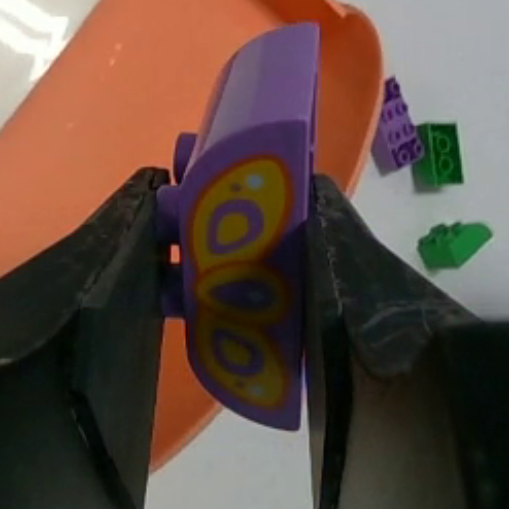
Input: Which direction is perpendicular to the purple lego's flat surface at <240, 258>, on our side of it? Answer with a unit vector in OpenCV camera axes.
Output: x=-0.15, y=0.46, z=-0.88
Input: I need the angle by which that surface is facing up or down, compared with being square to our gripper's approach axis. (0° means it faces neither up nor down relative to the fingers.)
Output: up by 34 deg
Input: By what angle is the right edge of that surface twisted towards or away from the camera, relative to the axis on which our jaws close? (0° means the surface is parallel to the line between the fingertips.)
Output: towards by 7 deg
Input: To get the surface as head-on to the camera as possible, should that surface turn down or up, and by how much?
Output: turn it up by 28 deg
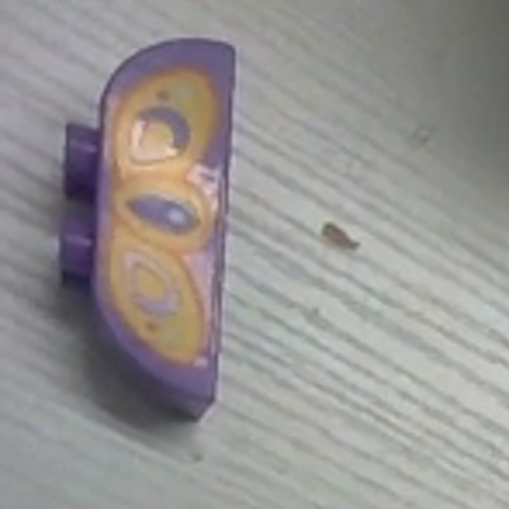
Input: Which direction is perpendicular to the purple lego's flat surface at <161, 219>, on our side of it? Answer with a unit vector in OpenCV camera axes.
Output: x=0.13, y=-0.19, z=-0.97
